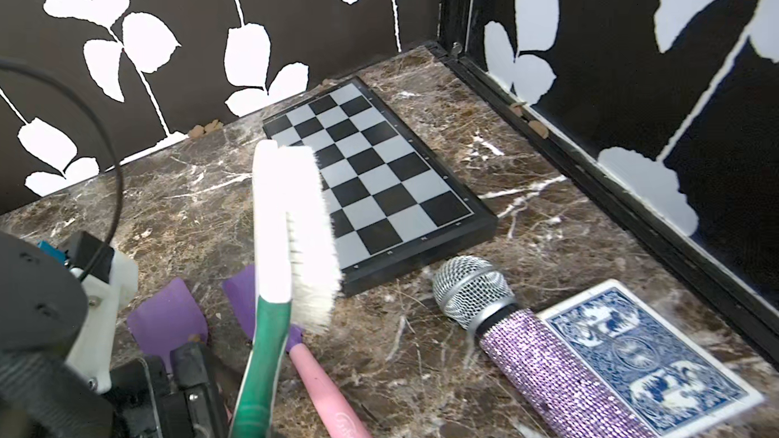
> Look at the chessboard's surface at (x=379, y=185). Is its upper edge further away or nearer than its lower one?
Further away.
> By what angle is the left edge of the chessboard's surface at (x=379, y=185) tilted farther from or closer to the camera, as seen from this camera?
Farther from the camera by 5 degrees.
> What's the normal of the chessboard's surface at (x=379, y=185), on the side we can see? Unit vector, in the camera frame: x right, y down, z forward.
(-0.03, -0.65, -0.76)
